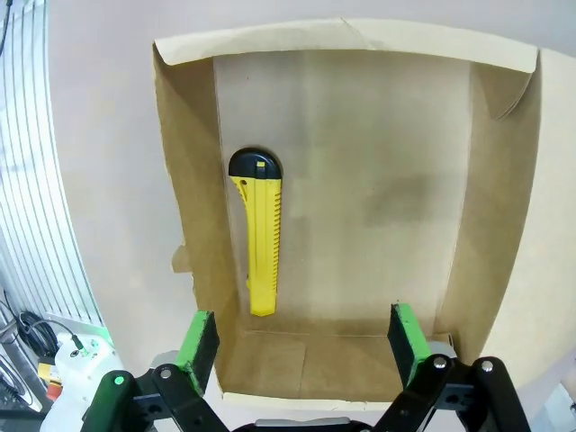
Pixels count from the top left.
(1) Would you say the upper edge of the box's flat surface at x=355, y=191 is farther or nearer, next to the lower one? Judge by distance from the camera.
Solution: Nearer
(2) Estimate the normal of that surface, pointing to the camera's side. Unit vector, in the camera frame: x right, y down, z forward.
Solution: (-0.14, 0.37, -0.92)
